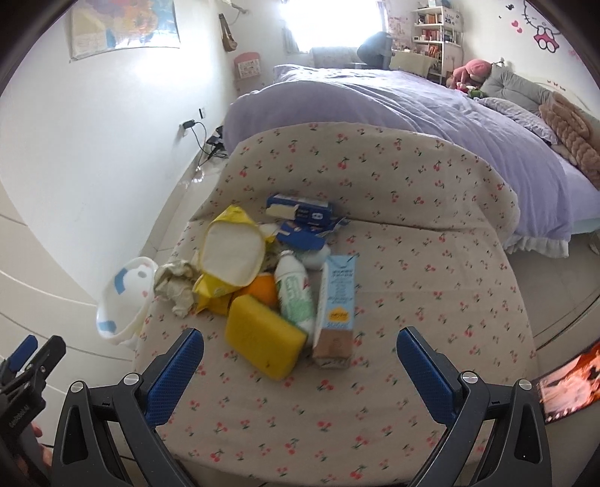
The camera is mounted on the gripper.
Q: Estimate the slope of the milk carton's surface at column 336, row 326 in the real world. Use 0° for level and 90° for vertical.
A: 4 deg.
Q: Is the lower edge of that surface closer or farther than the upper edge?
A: Closer.
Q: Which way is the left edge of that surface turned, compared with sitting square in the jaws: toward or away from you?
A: Away.
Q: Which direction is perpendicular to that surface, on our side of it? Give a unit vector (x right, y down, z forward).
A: x=-0.16, y=-0.64, z=-0.75
